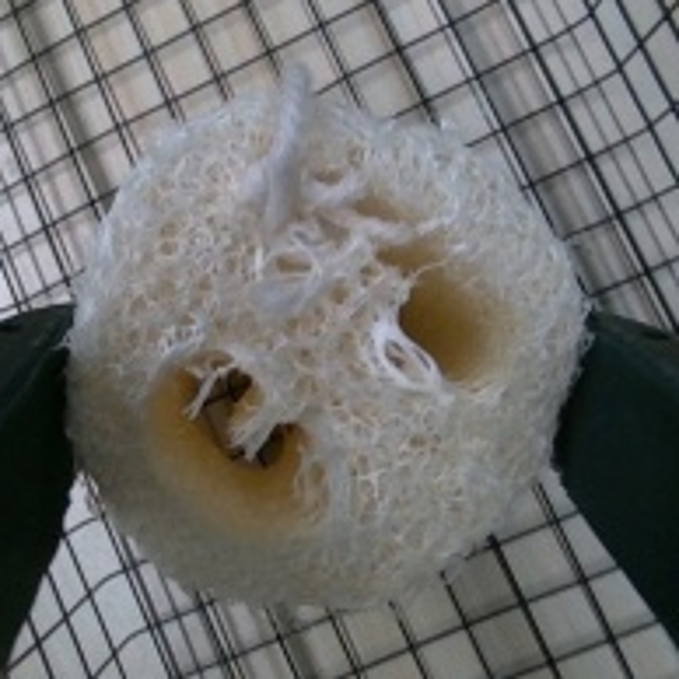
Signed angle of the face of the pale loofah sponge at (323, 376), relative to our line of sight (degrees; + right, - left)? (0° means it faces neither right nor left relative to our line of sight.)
7
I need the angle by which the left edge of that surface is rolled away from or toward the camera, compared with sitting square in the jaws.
0 degrees
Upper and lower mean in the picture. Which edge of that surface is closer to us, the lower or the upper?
the upper edge
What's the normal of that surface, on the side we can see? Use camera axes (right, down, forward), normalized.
[0.13, 0.20, -0.97]
